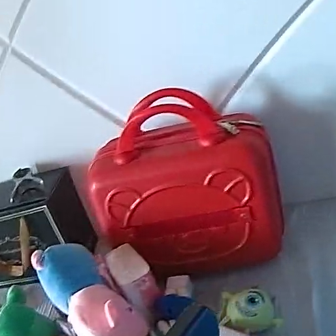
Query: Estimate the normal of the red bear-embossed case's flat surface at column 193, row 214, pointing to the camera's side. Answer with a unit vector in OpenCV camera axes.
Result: x=-0.13, y=0.45, z=-0.88
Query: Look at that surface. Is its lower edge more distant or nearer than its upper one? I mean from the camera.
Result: more distant
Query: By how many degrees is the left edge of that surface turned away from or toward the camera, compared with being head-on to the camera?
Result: away by 4 degrees
